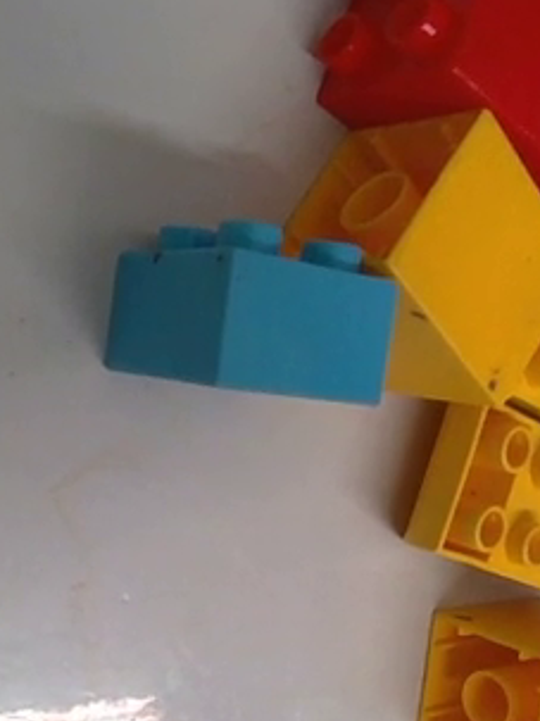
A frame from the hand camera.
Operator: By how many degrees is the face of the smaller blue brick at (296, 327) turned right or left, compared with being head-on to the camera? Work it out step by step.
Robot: Normal (right, down, forward): x=0.61, y=0.07, z=-0.79
Result: 39° right.
